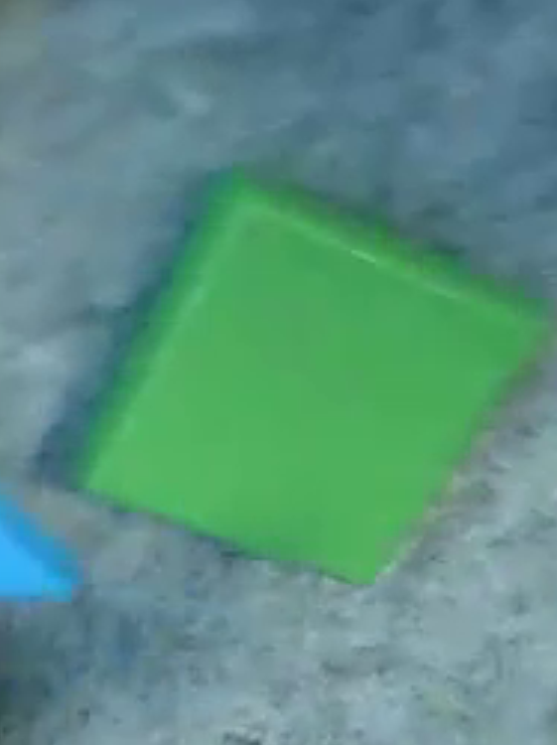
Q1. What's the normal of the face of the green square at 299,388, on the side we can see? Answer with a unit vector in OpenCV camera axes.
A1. x=0.16, y=0.43, z=-0.89

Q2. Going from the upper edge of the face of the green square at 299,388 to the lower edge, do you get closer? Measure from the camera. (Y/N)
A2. N

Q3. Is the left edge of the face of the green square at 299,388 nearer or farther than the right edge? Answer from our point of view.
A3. Nearer.

